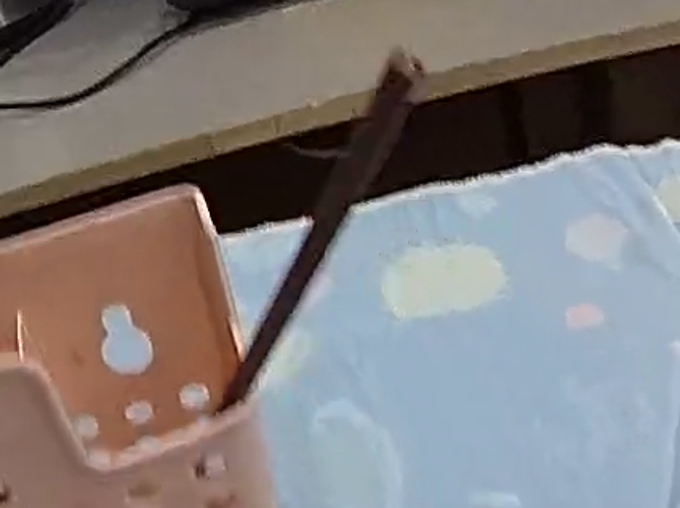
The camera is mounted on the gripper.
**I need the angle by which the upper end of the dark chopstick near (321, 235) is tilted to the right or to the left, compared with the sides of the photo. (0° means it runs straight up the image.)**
right by 28 degrees

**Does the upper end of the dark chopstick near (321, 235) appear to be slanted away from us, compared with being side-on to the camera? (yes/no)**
no

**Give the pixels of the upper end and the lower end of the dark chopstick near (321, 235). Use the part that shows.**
(413, 57) and (224, 410)

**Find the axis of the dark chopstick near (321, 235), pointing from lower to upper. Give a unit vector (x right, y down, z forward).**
(0.40, -0.68, -0.61)

